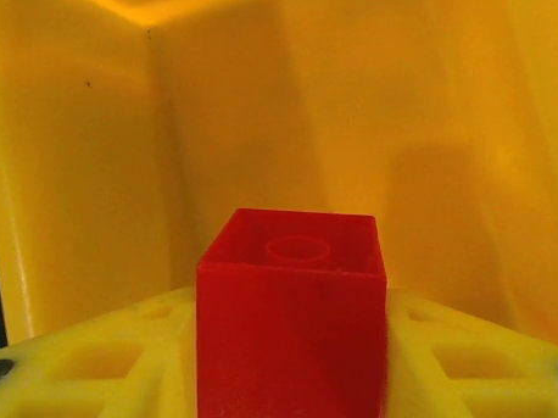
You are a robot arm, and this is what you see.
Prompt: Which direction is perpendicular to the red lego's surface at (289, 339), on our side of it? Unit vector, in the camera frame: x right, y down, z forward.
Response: x=-0.07, y=0.24, z=-0.97

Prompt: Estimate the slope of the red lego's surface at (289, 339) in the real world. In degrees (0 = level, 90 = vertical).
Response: 13 degrees

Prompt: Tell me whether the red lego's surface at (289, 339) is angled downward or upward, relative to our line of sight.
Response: down

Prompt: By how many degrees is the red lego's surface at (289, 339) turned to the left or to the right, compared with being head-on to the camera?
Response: 3 degrees left

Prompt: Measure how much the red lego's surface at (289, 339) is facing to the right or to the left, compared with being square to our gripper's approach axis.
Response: 2 degrees left

